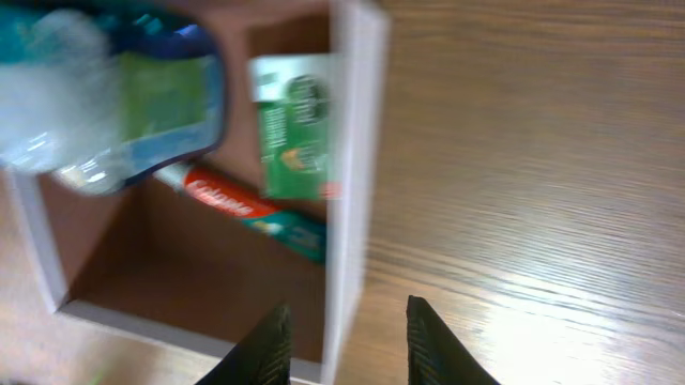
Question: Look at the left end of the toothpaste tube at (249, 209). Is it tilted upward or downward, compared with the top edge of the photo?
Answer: up

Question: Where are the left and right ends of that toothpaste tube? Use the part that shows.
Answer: (161, 163) and (330, 250)

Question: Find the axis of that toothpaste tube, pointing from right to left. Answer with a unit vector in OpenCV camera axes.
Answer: (-0.89, -0.46, -0.03)

